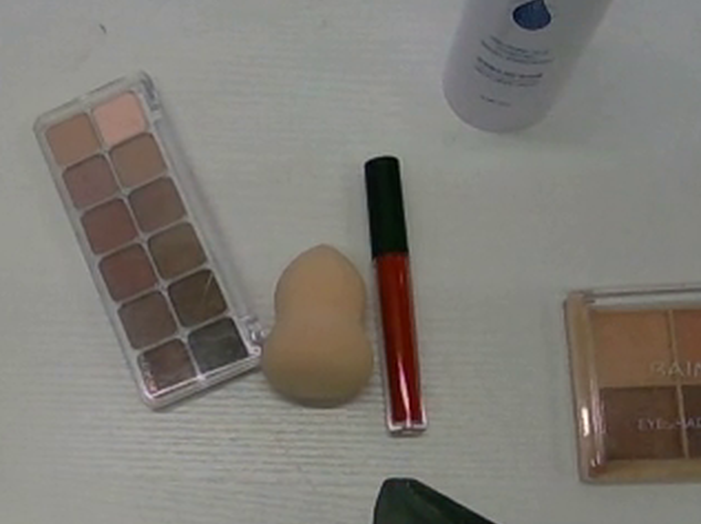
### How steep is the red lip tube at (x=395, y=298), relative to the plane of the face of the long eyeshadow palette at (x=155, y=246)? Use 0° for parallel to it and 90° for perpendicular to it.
2°

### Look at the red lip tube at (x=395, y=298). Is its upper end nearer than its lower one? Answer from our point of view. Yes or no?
no

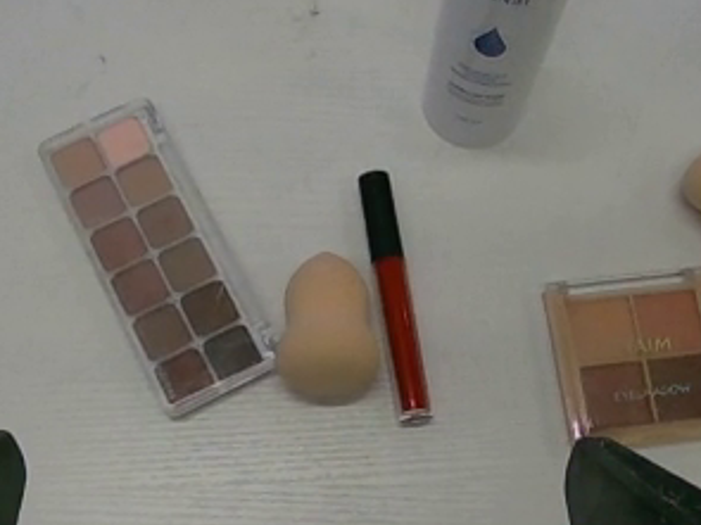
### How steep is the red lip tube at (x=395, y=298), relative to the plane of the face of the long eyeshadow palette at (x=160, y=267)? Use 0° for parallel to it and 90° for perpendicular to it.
1°

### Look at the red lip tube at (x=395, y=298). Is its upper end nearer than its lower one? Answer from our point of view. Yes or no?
no

